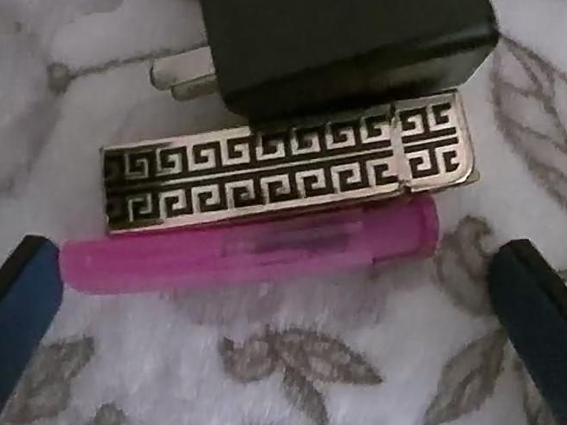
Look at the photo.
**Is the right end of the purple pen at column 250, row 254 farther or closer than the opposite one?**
Closer.

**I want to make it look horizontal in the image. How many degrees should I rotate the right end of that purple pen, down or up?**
Turn it down by 7 degrees.

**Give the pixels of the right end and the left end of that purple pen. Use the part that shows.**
column 438, row 223 and column 60, row 270

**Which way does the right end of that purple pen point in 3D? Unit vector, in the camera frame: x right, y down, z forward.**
[0.98, -0.15, -0.10]

